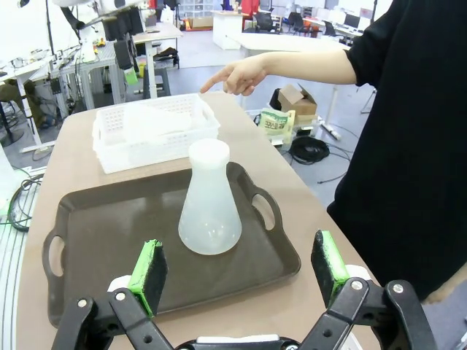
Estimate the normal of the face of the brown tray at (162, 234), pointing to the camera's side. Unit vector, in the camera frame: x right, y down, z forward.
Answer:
(0.04, -0.76, -0.65)
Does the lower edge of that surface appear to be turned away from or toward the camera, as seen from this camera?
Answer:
Toward
